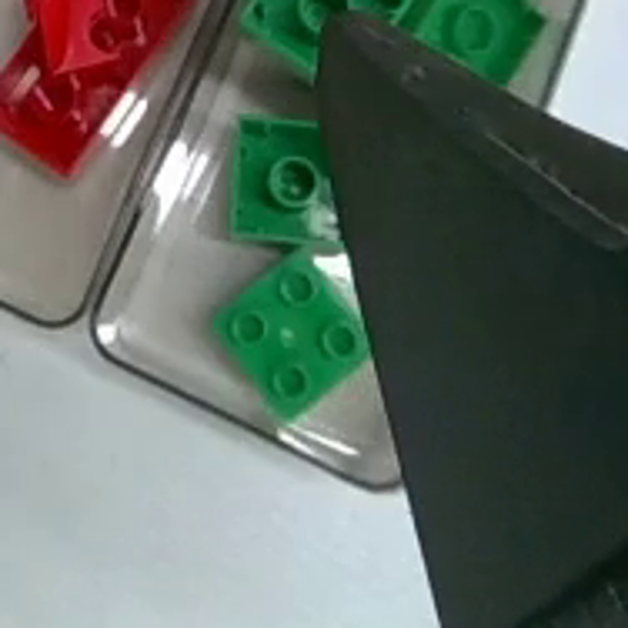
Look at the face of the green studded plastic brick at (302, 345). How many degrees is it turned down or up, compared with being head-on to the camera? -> 1° up
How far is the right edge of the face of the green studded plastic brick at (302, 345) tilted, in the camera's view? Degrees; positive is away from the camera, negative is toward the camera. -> 9
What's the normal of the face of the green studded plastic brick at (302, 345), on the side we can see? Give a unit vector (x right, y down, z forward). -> (0.17, -0.05, -0.98)
